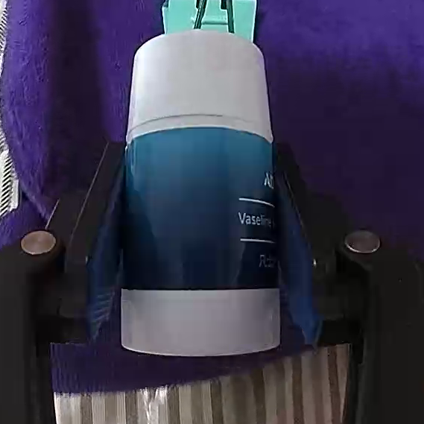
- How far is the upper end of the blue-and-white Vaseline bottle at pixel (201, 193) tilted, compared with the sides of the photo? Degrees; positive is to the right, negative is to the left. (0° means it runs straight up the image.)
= 0
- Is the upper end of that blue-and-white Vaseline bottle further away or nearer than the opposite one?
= Further away.
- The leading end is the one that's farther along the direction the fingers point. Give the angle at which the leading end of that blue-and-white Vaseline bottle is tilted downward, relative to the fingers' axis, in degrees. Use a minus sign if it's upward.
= -43
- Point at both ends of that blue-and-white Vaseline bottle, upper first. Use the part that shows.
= (200, 29) and (201, 355)
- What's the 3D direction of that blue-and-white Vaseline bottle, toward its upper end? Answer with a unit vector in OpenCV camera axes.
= (-0.01, -0.98, 0.18)
